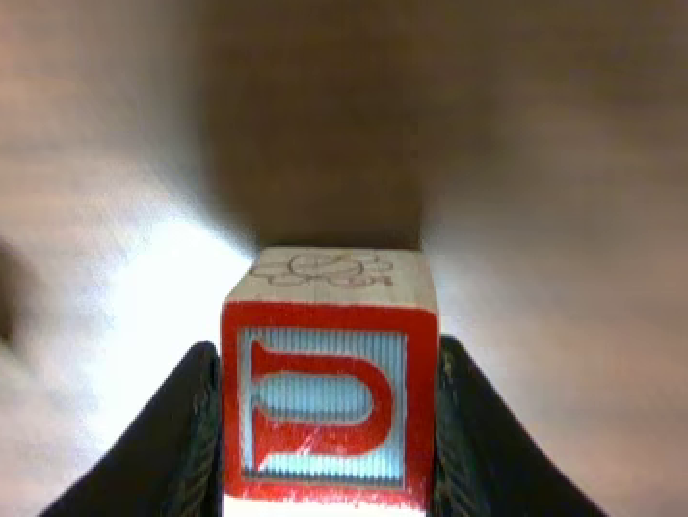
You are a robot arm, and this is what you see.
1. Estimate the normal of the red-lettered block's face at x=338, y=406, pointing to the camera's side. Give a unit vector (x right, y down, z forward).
[-0.02, 0.18, -0.98]
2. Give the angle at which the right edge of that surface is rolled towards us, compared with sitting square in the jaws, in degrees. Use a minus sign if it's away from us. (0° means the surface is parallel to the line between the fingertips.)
3
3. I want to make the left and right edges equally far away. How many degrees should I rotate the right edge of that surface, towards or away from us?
Turn it away from us by 2 deg
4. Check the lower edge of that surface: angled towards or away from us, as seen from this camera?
Away from us
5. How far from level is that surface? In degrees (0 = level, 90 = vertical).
13 deg
